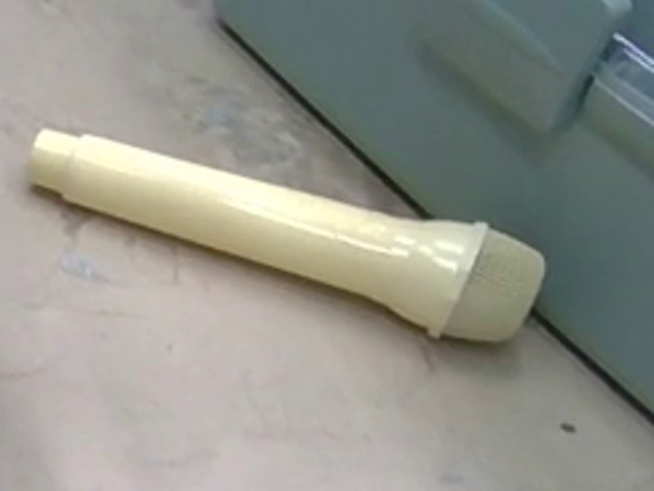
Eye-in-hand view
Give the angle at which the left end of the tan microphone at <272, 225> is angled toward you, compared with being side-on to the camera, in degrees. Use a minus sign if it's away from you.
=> -8
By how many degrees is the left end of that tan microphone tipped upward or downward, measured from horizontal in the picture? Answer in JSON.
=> {"direction": "up", "degrees": 16}
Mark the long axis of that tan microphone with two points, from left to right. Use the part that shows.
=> <30, 156> and <533, 301>
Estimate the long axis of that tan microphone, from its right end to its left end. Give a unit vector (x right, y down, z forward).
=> [-0.94, -0.32, 0.09]
